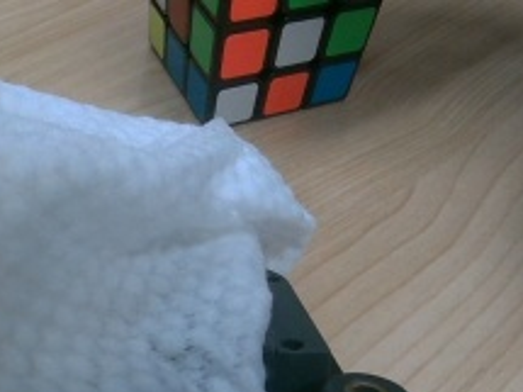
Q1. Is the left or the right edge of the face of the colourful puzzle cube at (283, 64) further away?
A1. Right.

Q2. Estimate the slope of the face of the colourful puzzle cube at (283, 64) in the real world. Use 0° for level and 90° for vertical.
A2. 89 degrees.

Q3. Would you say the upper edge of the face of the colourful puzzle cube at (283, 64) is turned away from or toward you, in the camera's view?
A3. Toward.

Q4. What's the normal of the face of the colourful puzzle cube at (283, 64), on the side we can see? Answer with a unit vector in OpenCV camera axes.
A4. x=0.41, y=0.73, z=-0.55

